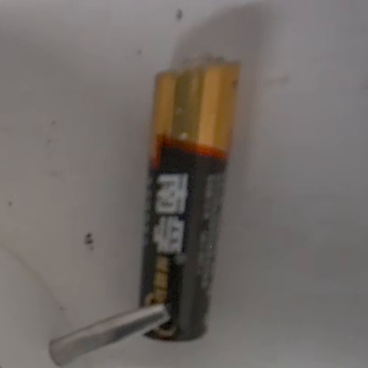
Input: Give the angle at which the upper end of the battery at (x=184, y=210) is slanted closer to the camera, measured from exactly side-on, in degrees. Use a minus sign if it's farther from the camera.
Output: 5
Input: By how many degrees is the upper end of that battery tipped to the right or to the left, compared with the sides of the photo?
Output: to the right by 4 degrees
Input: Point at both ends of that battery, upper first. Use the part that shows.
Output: (x=194, y=62) and (x=175, y=339)
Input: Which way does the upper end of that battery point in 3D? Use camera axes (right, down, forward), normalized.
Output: [-0.01, -1.00, -0.05]
